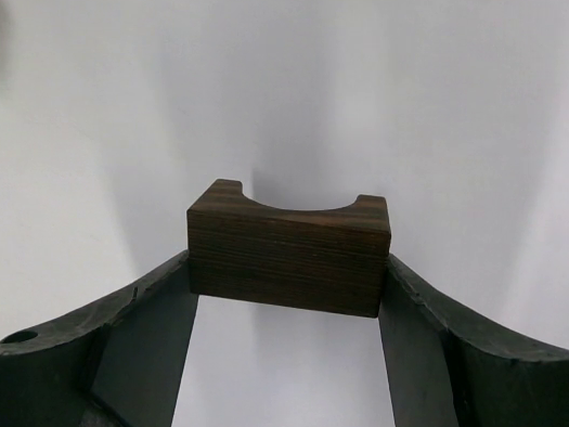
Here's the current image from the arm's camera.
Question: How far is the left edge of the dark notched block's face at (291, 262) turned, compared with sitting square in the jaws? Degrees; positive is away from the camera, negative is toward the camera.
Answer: 6

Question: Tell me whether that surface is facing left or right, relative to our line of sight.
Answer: left

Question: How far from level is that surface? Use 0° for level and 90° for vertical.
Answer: 10 deg

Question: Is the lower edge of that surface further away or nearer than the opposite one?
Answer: further away

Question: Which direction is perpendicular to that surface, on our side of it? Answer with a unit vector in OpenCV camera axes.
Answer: x=-0.15, y=0.34, z=-0.93

